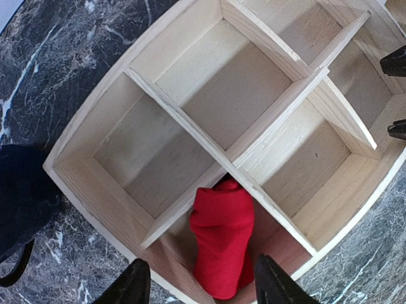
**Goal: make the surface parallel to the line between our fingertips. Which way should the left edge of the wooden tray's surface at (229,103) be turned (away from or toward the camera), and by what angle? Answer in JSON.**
{"turn": "toward", "degrees": 3}

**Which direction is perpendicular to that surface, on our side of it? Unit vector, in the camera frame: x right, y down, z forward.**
(-0.04, 0.11, -0.99)

